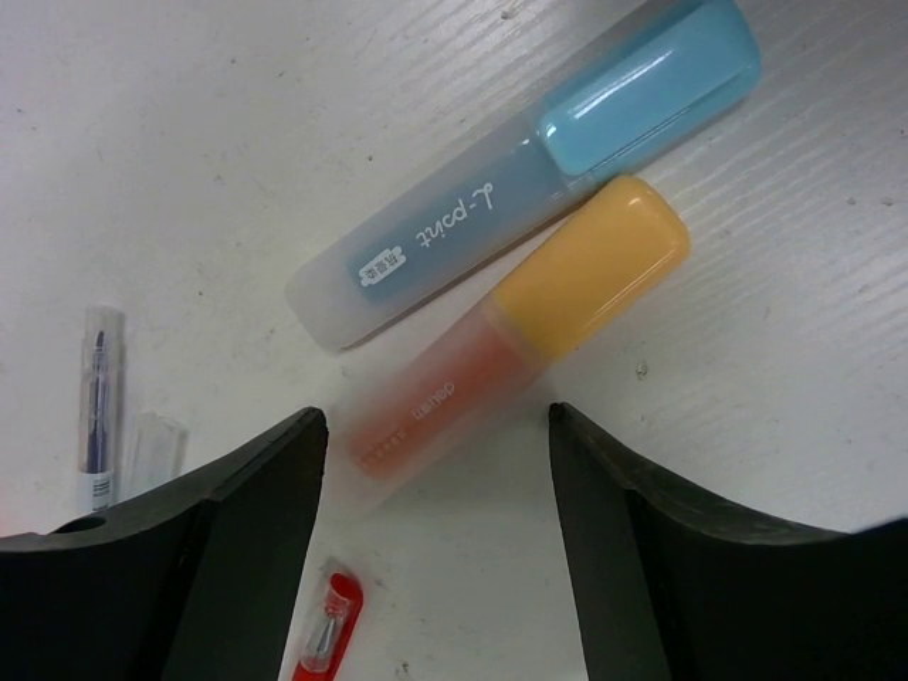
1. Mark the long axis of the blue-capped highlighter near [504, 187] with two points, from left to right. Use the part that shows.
[304, 325] and [745, 21]
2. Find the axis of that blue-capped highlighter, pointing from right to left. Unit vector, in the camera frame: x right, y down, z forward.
x=-0.81, y=0.49, z=0.34
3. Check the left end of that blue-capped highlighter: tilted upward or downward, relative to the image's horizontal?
Downward
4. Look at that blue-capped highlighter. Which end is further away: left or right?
The left end
